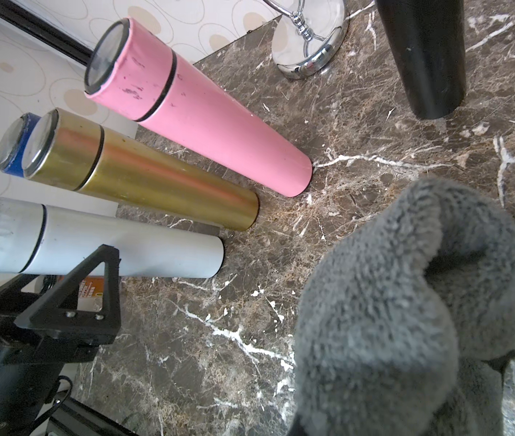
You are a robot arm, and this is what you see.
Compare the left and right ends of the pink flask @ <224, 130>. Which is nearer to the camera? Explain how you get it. Ends: right <309, 182>; left <93, 51>
Axis, left to right (right, down, forward): [0.71, 0.21, 0.67]
Result: Left.
